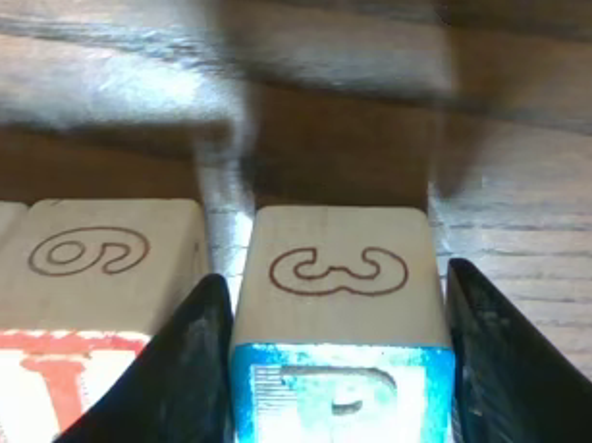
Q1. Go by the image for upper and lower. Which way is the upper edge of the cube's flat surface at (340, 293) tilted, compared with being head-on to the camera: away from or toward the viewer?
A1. away

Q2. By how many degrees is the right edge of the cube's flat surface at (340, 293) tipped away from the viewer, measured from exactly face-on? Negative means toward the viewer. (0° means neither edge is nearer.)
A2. 3

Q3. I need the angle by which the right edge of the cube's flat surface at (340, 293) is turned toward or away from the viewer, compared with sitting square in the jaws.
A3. 1 degree away

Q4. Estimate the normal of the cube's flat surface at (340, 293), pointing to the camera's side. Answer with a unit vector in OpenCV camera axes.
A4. (-0.01, -0.80, -0.60)

